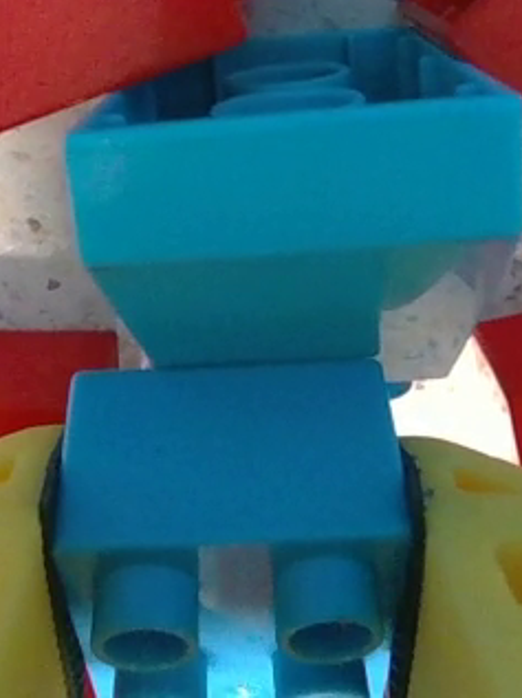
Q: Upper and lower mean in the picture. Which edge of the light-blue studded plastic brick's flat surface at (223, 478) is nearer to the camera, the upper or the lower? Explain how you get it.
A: Normal (right, down, forward): (-0.05, -0.65, -0.76)
Result: lower
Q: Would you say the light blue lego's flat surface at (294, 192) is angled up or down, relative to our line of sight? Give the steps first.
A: Normal (right, down, forward): (-0.03, 0.39, -0.92)
Result: down
